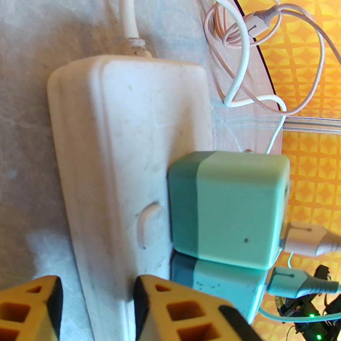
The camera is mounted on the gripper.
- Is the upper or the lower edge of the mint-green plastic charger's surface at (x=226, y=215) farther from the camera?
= Lower.
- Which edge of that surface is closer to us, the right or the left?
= Right.
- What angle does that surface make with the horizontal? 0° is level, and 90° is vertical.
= 84 degrees.
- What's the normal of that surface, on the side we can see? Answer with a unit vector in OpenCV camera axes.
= (-0.42, 0.31, -0.85)
